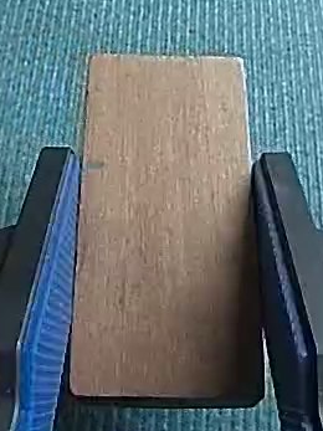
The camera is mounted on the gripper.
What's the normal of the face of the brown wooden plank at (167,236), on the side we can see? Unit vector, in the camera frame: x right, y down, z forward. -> (0.04, -0.37, -0.93)
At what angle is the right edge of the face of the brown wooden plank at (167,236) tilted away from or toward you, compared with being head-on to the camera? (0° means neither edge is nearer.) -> 3° away from me
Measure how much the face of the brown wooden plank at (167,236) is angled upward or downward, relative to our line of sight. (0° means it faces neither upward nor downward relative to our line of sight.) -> 20° upward
